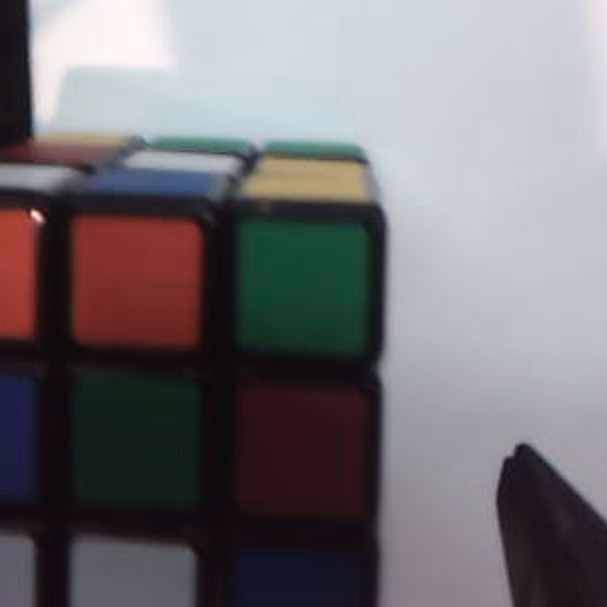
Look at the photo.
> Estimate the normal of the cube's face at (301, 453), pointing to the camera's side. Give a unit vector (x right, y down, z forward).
(0.00, 0.29, -0.96)
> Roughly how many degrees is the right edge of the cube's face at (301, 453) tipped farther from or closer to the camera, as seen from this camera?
0°
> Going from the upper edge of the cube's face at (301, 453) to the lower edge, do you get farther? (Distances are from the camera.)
Yes
